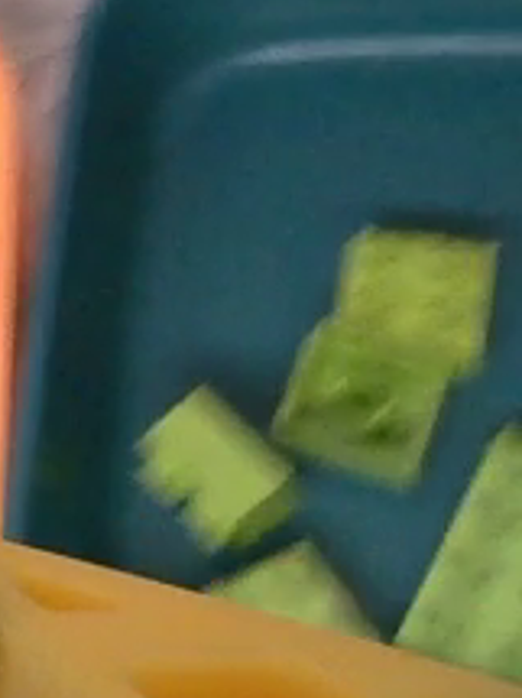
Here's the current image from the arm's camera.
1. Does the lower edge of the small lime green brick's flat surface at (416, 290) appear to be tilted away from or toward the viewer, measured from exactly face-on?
Toward
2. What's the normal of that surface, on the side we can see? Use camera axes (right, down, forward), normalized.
x=-0.10, y=-0.35, z=-0.93
